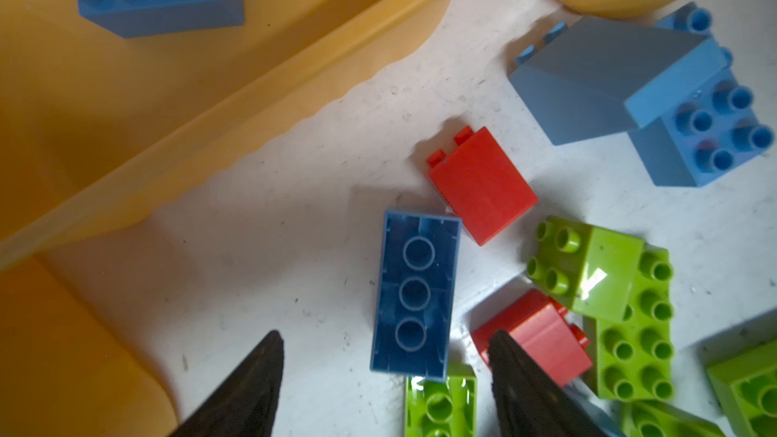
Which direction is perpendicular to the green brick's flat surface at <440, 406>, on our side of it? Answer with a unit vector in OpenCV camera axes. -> [-0.01, 0.15, -0.99]
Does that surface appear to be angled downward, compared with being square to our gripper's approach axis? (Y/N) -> N
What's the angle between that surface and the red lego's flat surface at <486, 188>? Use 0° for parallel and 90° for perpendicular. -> 3°
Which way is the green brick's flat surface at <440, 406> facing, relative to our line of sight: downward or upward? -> Downward
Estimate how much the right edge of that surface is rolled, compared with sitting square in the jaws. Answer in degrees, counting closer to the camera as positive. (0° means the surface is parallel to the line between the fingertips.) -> 2
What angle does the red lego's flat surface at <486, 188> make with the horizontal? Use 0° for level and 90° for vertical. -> 1°
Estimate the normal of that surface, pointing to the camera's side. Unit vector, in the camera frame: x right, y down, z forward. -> [-0.05, 0.13, -0.99]
